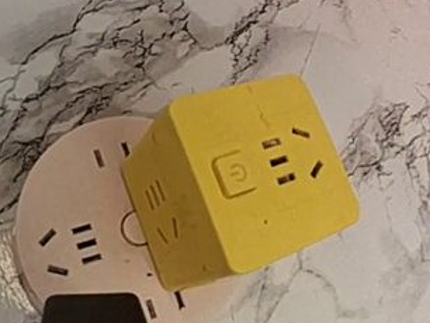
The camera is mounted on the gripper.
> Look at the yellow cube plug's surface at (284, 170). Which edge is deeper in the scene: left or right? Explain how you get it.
Normal (right, down, forward): [0.42, -0.32, -0.85]
Result: the right edge
